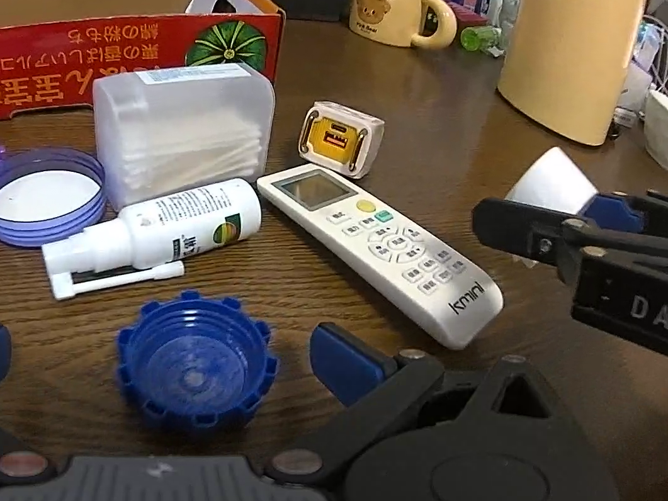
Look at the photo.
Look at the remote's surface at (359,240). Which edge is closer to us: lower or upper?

the lower edge

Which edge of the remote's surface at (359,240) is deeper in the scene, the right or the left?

the right edge

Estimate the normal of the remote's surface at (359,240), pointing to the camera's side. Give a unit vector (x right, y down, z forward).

x=0.17, y=-0.78, z=-0.60

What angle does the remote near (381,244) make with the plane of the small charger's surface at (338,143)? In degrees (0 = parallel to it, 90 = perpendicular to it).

23°

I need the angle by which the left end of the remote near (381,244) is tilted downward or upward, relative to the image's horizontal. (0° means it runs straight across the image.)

37° upward

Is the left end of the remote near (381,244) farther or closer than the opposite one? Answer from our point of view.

farther

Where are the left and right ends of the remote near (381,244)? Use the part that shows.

(267,164) and (489,329)

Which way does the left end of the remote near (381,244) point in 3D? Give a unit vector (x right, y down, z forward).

x=-0.69, y=-0.54, z=0.49

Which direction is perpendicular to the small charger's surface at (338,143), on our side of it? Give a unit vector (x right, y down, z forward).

x=-0.27, y=0.24, z=-0.93

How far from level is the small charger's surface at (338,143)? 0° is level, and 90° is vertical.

68°

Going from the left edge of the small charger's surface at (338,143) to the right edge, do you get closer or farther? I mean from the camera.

closer

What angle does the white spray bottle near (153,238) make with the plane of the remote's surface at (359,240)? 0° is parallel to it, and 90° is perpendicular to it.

9°

